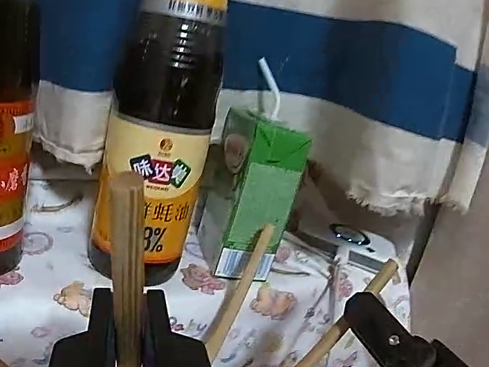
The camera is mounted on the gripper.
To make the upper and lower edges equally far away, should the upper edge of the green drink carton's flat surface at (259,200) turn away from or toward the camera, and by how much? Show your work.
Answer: Normal (right, down, forward): x=0.28, y=0.32, z=-0.90
Result: Turn it away from the camera by 22 deg
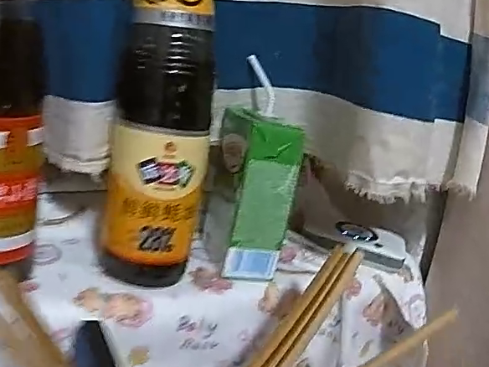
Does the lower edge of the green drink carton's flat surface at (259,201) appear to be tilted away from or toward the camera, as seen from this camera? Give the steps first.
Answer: Normal (right, down, forward): x=0.32, y=0.29, z=-0.90
Result: Away
